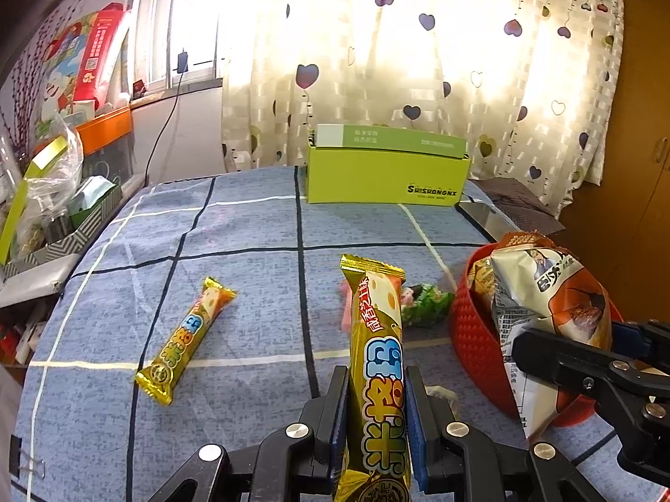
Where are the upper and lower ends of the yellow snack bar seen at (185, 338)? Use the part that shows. (225, 283) and (150, 396)
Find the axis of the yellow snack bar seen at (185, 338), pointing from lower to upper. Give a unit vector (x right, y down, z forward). (0.28, -0.55, 0.79)
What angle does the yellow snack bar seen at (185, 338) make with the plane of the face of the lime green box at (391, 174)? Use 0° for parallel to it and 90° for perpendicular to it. 67°.
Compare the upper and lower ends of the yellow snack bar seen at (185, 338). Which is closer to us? The lower end.
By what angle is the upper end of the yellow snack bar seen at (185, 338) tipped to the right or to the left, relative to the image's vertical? To the right by 33°.
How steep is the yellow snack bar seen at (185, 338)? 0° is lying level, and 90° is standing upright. 0°.
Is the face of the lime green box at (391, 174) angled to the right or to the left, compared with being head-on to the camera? To the right.
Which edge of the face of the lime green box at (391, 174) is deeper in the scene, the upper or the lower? The lower edge.
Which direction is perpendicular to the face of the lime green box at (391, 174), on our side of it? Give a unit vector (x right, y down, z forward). (0.12, 0.59, -0.80)
